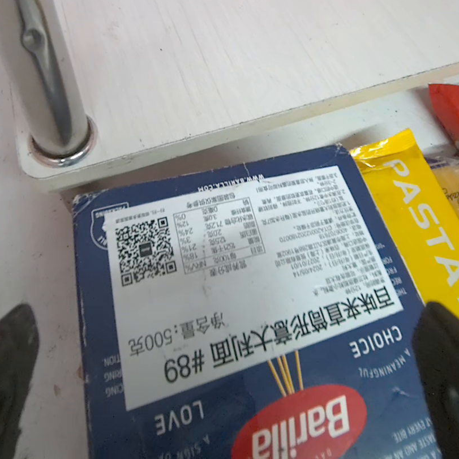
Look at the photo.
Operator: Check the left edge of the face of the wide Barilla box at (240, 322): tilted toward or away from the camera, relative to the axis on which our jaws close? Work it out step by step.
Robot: Normal (right, down, forward): [0.19, -0.29, -0.94]
Line between the fingertips: [1.00, -0.01, 0.01]
Result: Toward.
